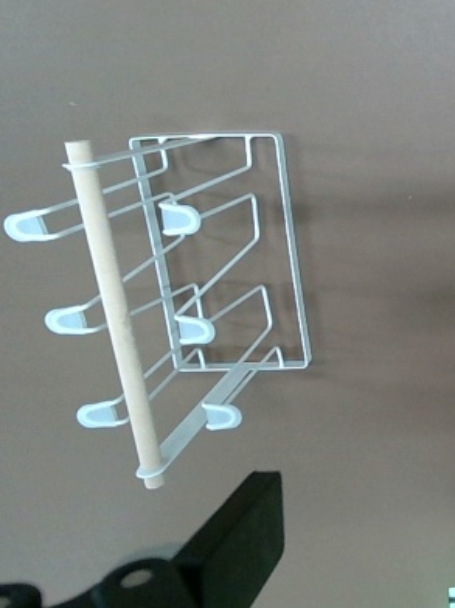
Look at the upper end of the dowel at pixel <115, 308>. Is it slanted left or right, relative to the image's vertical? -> left
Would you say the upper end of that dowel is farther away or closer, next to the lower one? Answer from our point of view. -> closer
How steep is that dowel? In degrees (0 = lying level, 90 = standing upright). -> 1°
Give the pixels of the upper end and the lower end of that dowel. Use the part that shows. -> <78, 141> and <153, 471>
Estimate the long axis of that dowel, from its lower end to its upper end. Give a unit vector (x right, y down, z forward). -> x=-0.16, y=-0.93, z=-0.33
